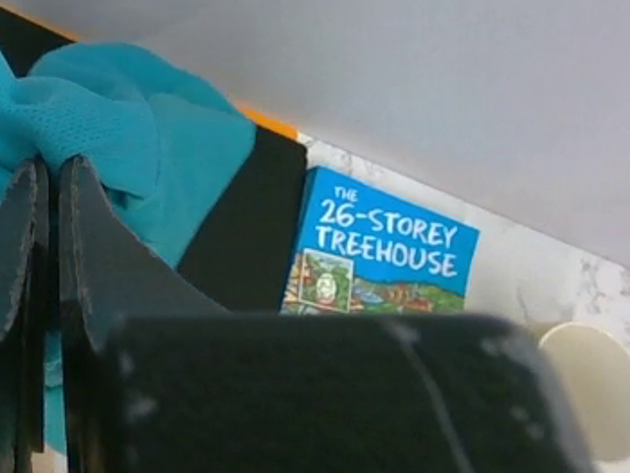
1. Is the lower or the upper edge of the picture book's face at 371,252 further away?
Upper.
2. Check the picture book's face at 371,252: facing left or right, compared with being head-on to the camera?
Right.
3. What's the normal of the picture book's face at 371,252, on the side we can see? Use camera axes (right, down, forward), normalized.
x=0.44, y=-0.16, z=-0.88
